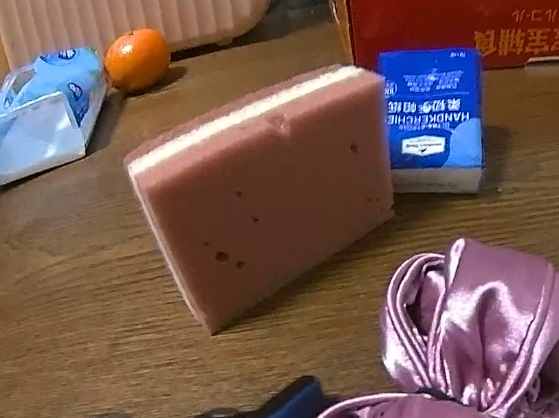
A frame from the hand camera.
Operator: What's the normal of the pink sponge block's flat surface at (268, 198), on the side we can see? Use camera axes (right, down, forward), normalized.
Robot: [0.51, 0.38, -0.77]
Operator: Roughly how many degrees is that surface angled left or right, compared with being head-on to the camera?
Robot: right by 32 degrees
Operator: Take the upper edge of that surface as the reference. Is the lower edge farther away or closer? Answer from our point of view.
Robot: farther away
